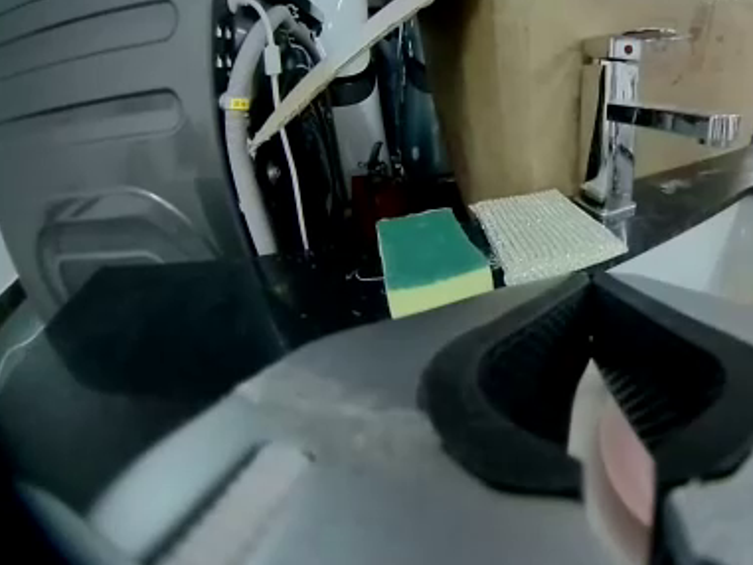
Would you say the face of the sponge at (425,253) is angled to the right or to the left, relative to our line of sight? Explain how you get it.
Normal (right, down, forward): [-0.23, -0.78, -0.59]
Result: to the left

